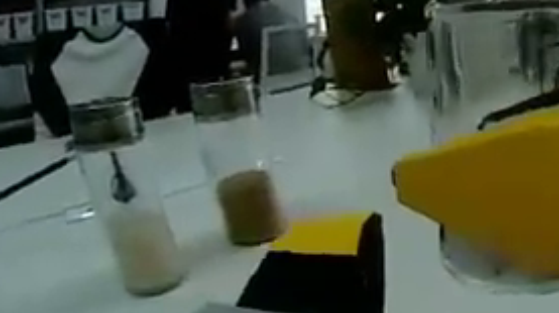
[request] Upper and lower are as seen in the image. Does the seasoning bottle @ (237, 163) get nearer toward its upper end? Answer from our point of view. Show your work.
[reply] Ends: upper (219, 80); lower (262, 243)
Axis, lower to upper (right, down, forward): x=-0.21, y=-0.94, z=-0.26
Result: Yes.
